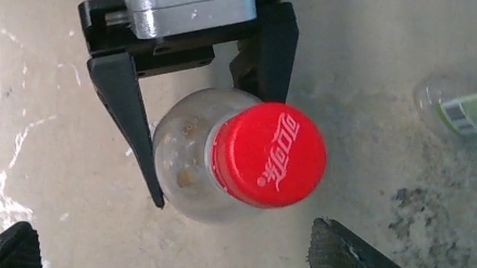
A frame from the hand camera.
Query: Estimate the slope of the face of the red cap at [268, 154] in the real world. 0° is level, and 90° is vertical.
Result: 9 degrees.
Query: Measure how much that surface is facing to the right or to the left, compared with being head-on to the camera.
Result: Right by 26 degrees.
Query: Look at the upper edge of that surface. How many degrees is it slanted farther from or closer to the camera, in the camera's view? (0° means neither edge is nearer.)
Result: Closer by 2 degrees.
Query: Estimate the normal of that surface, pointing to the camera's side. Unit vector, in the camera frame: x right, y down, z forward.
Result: x=0.37, y=-0.01, z=-0.93
